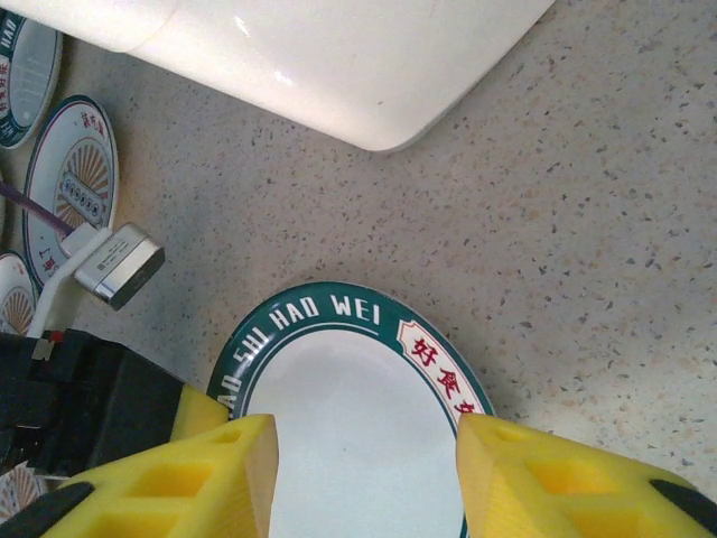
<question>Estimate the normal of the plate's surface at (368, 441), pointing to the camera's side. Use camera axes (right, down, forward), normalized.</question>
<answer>(-0.56, -0.07, -0.82)</answer>
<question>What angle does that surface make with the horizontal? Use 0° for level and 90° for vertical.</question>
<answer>0°</answer>
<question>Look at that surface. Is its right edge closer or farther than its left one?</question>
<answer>closer</answer>
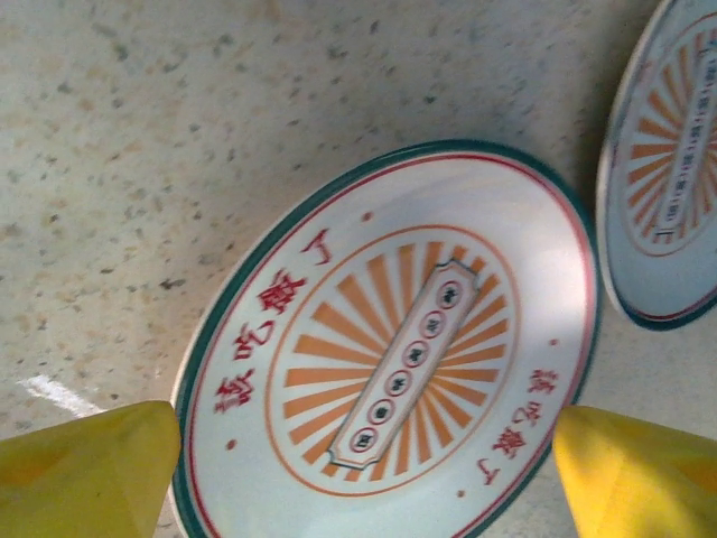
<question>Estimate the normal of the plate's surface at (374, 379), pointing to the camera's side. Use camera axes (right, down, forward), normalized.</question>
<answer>(0.45, 0.31, -0.84)</answer>
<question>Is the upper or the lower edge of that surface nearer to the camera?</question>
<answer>upper</answer>
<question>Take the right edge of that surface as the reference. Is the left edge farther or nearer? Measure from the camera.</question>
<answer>nearer</answer>
